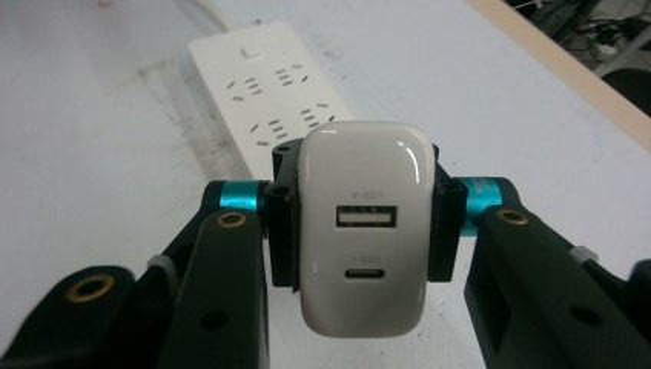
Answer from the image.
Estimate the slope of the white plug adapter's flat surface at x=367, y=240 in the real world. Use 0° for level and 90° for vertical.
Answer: 38 degrees.
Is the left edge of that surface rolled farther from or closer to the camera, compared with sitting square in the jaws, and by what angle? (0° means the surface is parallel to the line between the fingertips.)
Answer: 1 degree farther.
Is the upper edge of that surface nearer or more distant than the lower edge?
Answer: Nearer.
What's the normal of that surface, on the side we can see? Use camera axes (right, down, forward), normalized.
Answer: (-0.02, 0.15, -0.99)
